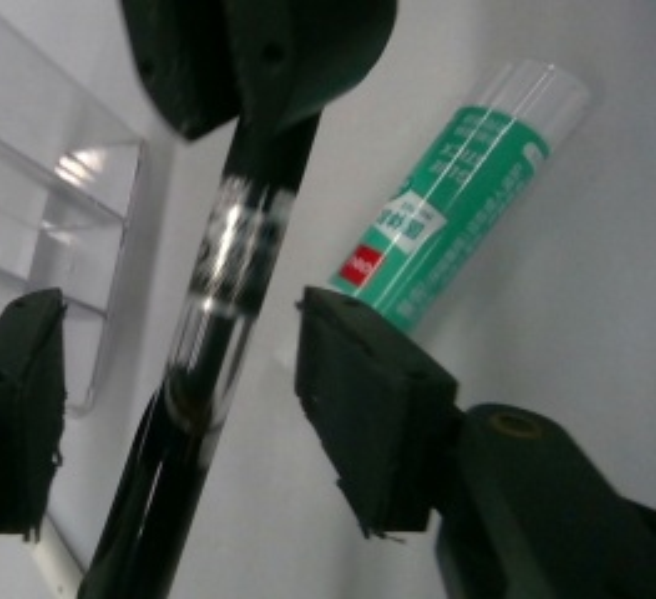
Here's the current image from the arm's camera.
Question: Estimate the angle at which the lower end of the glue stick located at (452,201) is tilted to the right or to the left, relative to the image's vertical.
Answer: To the left by 37°

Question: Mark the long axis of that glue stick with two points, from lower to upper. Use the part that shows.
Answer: (369,310) and (554,66)

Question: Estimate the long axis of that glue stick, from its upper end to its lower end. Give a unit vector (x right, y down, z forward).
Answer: [-0.58, 0.82, -0.06]

